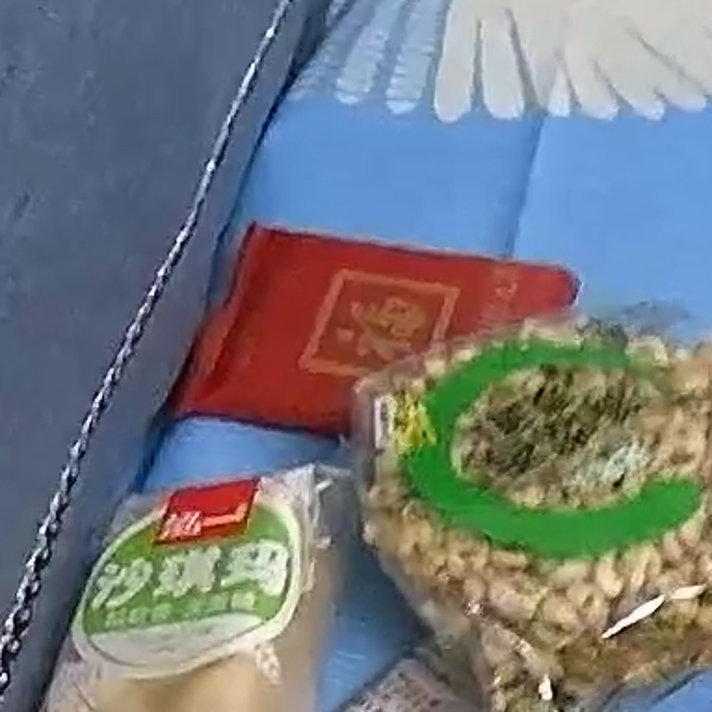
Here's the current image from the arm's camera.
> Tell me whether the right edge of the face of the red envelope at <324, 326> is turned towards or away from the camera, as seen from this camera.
towards
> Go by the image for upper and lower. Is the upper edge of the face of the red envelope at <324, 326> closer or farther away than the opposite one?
farther away
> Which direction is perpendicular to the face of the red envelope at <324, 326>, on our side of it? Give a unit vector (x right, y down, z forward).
(-0.09, -0.69, -0.71)
